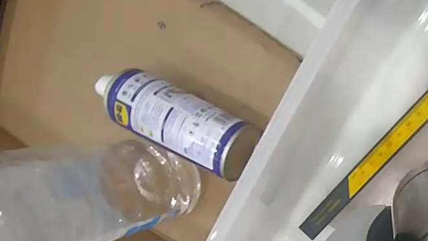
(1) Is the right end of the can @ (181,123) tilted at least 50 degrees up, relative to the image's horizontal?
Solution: Nope
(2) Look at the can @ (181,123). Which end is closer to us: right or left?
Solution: Right
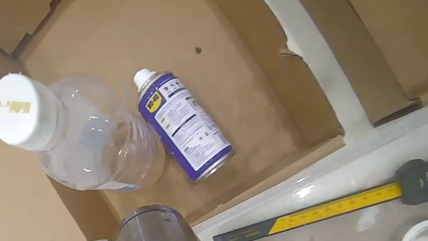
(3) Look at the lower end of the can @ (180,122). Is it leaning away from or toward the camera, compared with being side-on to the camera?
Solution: Toward
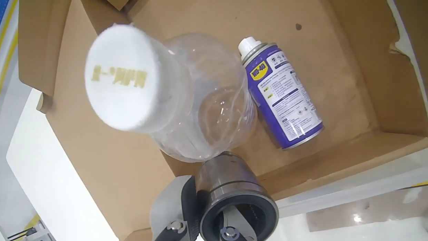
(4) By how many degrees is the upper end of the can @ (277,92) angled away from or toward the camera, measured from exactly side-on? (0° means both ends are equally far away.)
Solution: 8 degrees away
